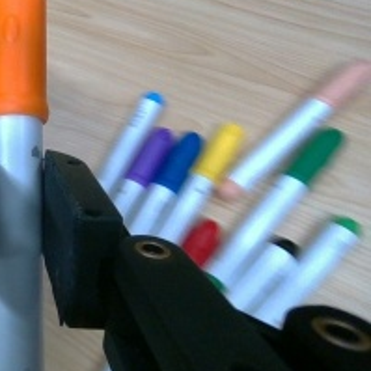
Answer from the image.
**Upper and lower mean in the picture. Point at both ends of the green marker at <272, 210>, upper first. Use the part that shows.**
<335, 130> and <216, 281>

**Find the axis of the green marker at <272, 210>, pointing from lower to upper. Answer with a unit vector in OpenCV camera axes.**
[0.55, -0.73, 0.41]

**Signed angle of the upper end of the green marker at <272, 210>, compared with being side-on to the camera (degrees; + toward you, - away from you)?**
-28

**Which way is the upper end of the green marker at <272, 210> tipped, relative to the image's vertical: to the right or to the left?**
To the right.

